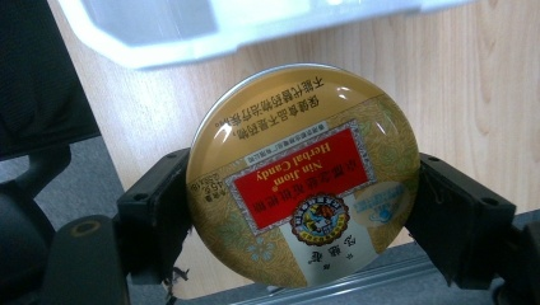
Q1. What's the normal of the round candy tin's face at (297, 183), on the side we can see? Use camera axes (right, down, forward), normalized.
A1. [0.04, 0.26, -0.97]

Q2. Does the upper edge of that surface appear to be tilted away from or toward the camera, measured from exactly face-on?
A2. Toward the camera.

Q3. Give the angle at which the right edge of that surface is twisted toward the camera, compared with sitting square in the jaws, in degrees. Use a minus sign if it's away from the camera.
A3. -2

